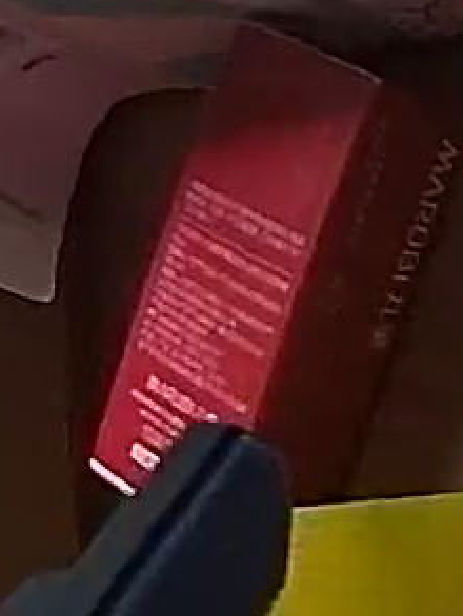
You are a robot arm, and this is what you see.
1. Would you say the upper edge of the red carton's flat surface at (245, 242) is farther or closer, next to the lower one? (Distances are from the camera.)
farther
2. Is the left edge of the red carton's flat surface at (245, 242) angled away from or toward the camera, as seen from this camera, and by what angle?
39 deg away from the camera
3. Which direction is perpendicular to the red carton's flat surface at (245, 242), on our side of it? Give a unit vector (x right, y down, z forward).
[-0.63, -0.08, -0.77]
